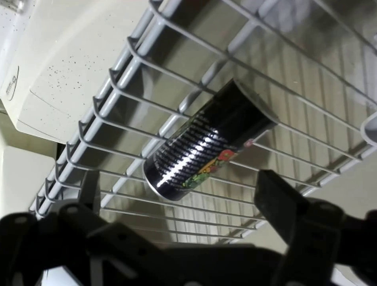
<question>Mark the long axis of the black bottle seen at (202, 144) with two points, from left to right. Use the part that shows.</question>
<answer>(152, 190) and (257, 95)</answer>
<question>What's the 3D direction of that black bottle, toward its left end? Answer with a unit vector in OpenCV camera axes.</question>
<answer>(-0.66, 0.64, 0.39)</answer>
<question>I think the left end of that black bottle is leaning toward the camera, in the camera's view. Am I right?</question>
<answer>No.</answer>
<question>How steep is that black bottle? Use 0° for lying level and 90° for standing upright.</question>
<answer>1°.</answer>
